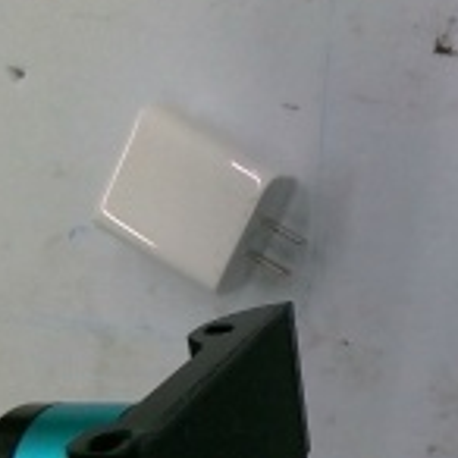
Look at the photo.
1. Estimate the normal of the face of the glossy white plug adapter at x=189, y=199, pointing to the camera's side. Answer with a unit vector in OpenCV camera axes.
[-0.46, -0.01, -0.89]
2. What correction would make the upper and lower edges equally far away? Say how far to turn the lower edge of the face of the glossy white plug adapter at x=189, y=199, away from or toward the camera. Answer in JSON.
{"turn": "away", "degrees": 3}
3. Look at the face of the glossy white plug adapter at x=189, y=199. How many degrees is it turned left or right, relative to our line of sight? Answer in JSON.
{"direction": "left", "degrees": 30}
